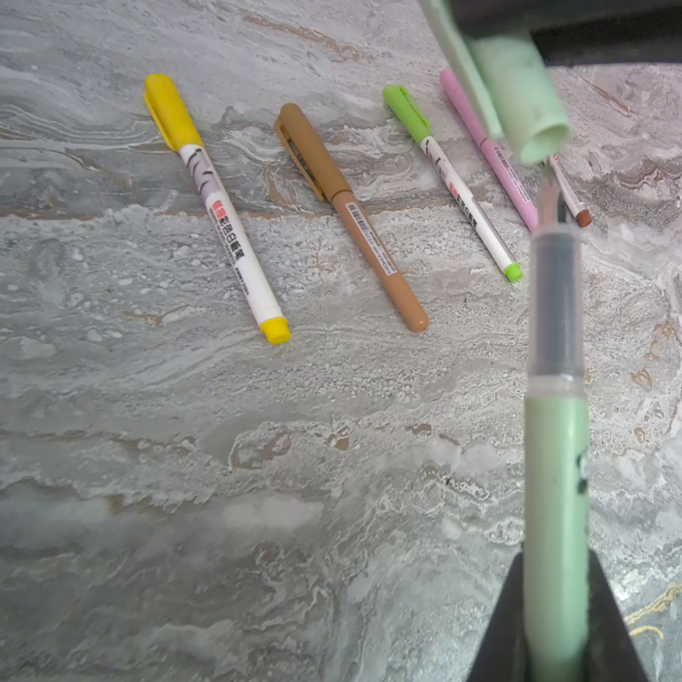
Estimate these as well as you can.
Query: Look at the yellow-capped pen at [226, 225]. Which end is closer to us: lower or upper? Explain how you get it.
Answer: Ends: lower [283, 342]; upper [153, 74]
Axis, upper to lower (right, down, forward): (0.40, 0.83, -0.39)
Result: Lower
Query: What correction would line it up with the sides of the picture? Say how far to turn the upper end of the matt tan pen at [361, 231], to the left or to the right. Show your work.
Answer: Ends: upper [279, 106]; lower [425, 329]
Result: Turn it right by 33°
